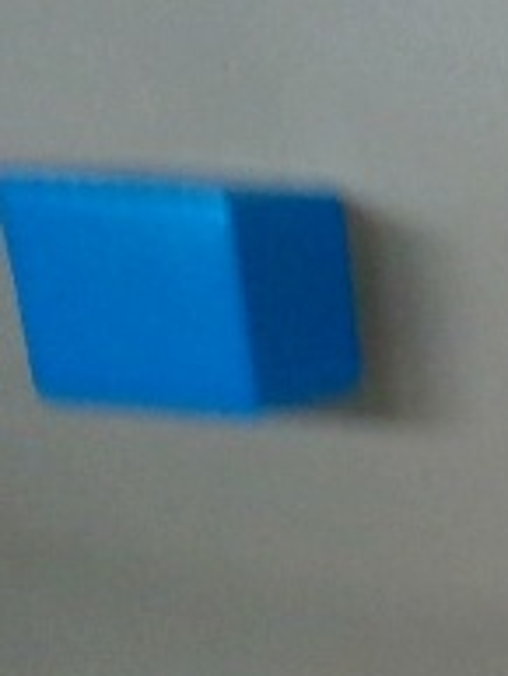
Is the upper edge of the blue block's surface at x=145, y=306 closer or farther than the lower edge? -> closer
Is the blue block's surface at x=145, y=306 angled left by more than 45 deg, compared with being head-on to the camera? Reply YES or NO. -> NO
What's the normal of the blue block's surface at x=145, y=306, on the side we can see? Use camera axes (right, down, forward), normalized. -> x=-0.46, y=0.15, z=-0.88
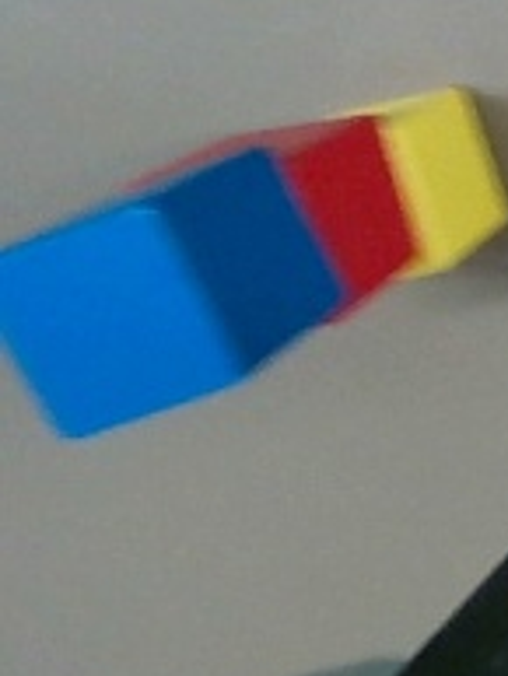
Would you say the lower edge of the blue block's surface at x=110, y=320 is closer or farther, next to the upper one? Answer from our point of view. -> farther
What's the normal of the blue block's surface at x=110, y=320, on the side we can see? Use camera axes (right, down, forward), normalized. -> x=-0.46, y=0.37, z=-0.81
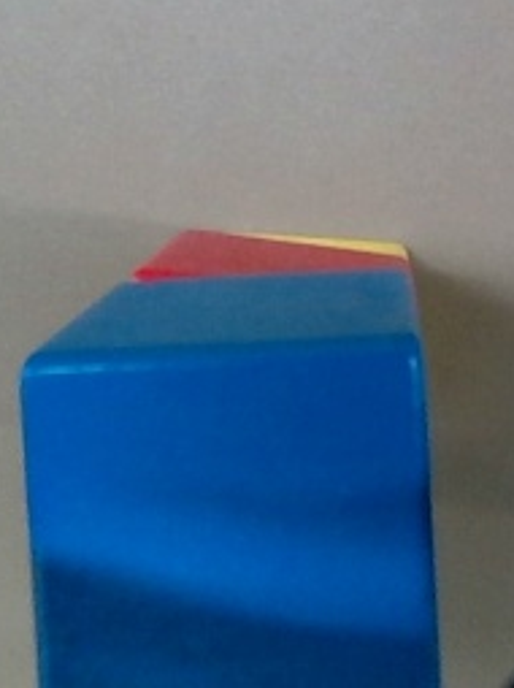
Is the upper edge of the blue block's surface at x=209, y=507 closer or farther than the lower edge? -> closer
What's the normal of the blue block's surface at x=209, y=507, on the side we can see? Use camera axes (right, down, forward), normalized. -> x=-0.10, y=0.23, z=-0.97
